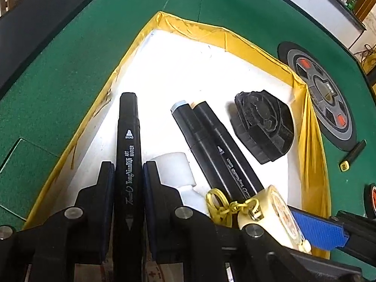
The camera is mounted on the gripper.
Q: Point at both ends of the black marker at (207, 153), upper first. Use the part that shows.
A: (176, 103) and (236, 204)
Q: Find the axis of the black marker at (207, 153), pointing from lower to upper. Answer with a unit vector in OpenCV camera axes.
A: x=-0.51, y=-0.84, z=0.18
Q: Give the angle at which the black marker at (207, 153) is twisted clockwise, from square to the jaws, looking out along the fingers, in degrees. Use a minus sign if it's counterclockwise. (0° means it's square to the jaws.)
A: -33
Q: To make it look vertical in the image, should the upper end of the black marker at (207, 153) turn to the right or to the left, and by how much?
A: Turn it 31° right
